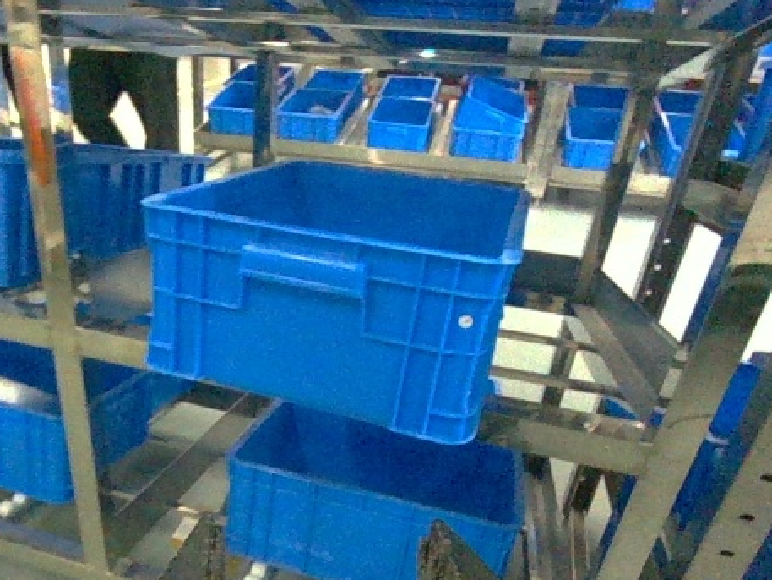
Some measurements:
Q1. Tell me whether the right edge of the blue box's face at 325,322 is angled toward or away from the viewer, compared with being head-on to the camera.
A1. toward

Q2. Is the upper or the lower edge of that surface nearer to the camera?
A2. upper

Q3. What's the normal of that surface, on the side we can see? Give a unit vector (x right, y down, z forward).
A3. (-0.20, 0.30, -0.93)

